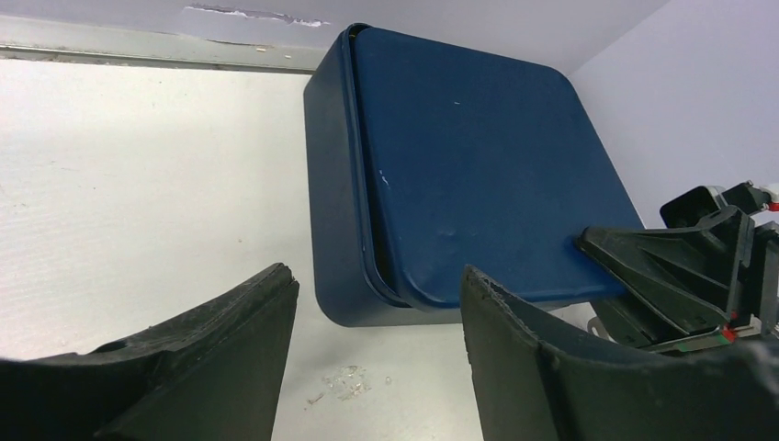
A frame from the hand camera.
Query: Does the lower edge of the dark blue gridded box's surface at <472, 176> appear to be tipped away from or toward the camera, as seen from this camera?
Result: Toward the camera
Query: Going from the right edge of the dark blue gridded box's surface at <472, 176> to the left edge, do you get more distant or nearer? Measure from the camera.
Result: Nearer
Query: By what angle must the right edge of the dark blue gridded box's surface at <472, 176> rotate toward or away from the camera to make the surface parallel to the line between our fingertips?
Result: Turn it 23 degrees toward the camera
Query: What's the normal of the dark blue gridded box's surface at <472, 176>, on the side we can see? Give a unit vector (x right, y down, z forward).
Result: (0.39, -0.45, -0.80)
